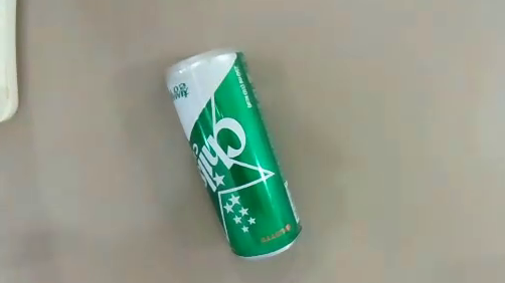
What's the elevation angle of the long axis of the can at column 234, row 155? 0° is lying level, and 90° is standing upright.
1 degree
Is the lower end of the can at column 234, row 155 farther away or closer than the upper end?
farther away
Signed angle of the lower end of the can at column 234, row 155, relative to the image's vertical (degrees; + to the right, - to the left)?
19
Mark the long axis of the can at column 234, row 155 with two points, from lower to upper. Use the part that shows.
column 268, row 256 and column 200, row 54
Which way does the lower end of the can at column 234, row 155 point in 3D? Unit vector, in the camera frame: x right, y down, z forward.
[0.30, 0.94, 0.13]
